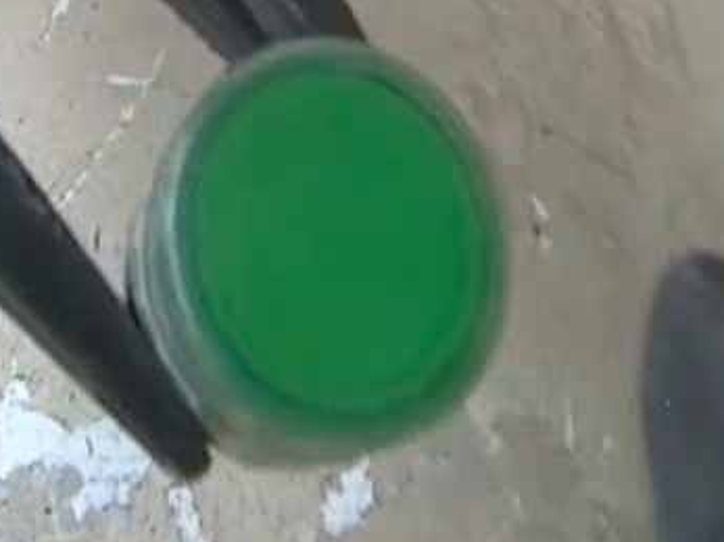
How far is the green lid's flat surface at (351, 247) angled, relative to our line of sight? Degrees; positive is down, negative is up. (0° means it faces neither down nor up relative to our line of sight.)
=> -3
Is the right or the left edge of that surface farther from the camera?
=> right
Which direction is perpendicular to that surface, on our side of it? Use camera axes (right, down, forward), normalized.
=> (0.21, -0.03, -0.98)
